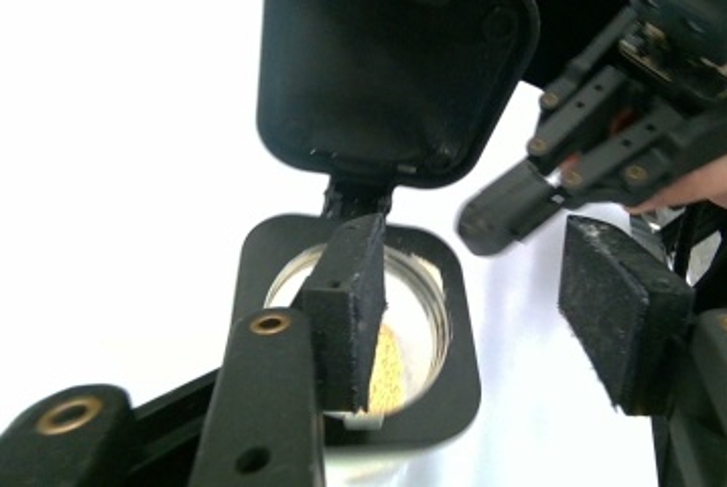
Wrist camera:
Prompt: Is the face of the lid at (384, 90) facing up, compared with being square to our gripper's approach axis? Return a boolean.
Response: False

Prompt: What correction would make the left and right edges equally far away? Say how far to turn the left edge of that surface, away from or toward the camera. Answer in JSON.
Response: {"turn": "away", "degrees": 3}

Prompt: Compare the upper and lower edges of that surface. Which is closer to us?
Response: Upper

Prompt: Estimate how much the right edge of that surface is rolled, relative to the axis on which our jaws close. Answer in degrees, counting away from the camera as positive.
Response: 6

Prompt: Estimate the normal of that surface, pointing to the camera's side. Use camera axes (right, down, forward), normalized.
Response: x=0.02, y=0.77, z=-0.64

